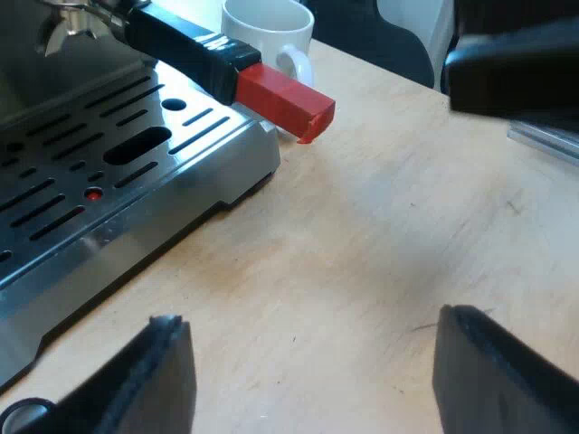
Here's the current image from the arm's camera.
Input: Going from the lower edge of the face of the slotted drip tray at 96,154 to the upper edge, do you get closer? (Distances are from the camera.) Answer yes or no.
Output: No.
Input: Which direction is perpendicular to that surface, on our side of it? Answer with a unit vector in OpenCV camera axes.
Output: [0.15, -0.73, -0.66]
